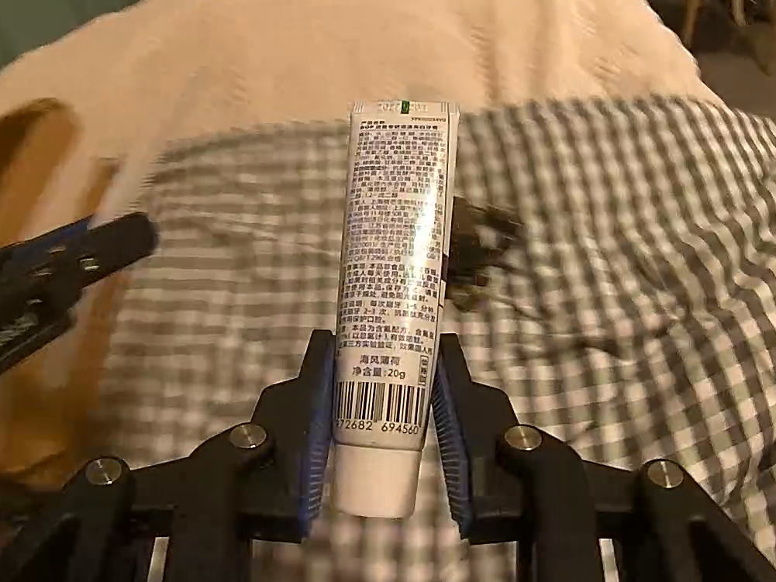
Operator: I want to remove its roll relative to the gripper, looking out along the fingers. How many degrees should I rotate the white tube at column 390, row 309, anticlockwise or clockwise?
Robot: turn it anticlockwise by 5 deg
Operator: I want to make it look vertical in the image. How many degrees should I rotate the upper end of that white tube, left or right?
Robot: turn it left by 5 deg
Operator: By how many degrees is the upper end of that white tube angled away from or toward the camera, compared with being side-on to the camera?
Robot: 0 deg
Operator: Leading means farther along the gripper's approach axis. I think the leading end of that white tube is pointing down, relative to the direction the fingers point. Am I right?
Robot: no
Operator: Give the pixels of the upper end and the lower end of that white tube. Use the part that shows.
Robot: column 408, row 99 and column 371, row 517
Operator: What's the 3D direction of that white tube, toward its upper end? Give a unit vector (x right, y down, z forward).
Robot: [0.09, -1.00, 0.04]
